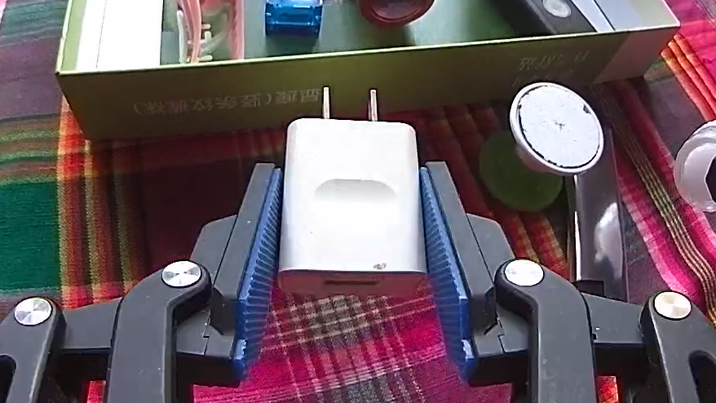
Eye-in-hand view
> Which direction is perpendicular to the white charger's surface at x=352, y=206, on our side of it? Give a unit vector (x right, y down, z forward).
x=0.09, y=-0.41, z=-0.91
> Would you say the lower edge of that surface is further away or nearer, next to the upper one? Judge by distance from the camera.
nearer
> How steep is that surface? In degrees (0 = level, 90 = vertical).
3°
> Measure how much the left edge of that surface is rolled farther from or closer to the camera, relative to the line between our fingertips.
closer to the camera by 3°
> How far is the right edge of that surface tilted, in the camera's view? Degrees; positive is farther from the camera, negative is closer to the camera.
5
